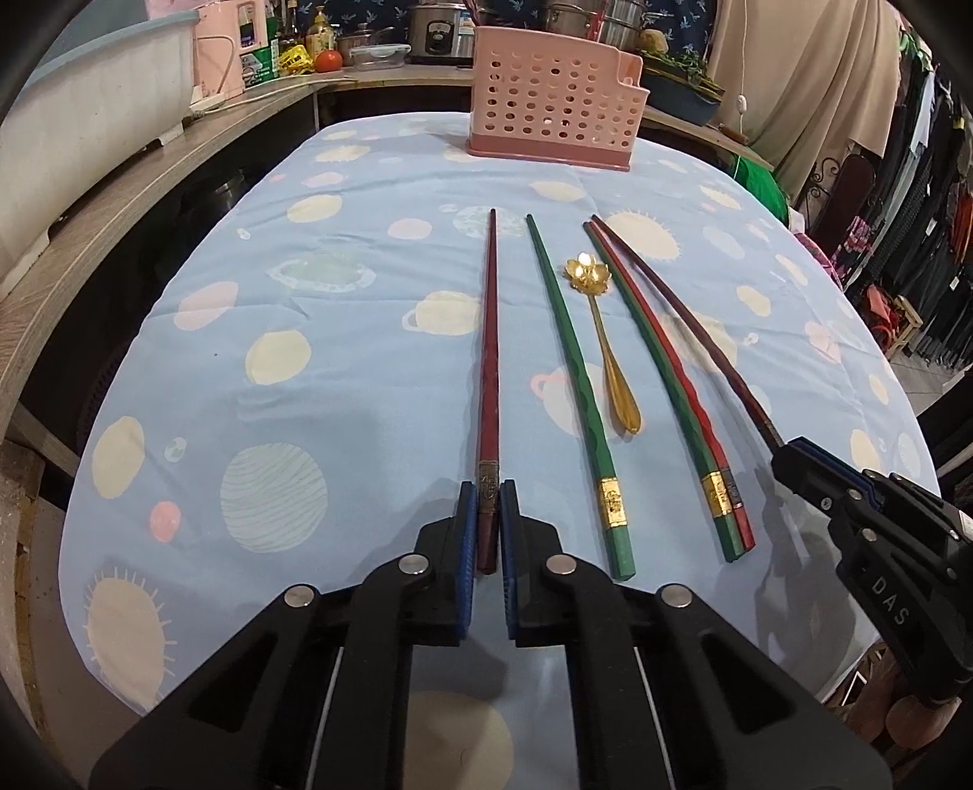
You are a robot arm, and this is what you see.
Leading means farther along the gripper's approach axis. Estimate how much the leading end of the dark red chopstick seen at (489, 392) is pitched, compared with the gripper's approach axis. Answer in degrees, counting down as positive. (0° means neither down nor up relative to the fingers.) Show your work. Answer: Ends: upper (491, 209); lower (487, 574)
Axis, lower to upper (right, down, forward): (0.01, -0.80, 0.60)
Fingers: (-0.01, -0.27, 0.96)
Result: -38
